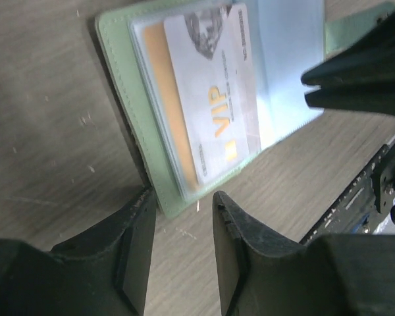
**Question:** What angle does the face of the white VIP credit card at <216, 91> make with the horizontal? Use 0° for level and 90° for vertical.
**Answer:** 0°

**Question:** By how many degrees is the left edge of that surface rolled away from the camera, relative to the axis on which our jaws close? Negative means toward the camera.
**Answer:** -36

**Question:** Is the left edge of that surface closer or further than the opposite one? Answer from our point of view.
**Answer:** Closer

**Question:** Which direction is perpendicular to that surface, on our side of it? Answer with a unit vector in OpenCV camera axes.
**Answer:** x=0.61, y=0.23, z=-0.76

